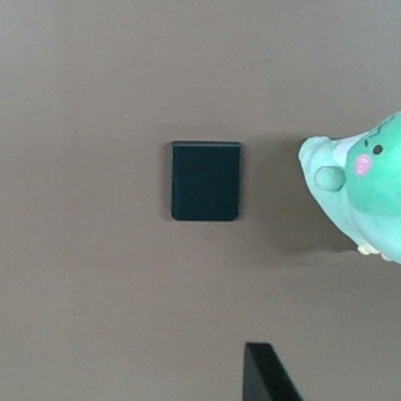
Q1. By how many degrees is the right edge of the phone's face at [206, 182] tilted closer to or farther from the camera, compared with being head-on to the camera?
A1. 5 degrees farther

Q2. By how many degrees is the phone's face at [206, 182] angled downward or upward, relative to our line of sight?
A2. 11 degrees down

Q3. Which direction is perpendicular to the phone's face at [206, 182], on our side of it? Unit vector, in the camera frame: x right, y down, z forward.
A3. [0.08, 0.23, -0.97]

